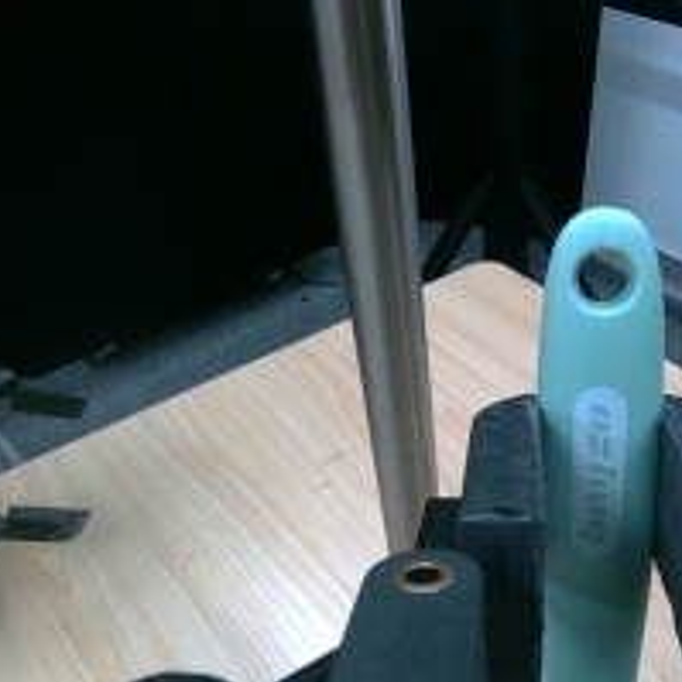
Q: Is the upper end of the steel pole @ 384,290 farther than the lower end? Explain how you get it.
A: Ends: upper 352,1; lower 414,548
Axis, lower to upper (right, down, forward): [-0.12, -0.78, -0.61]
Result: Nope.
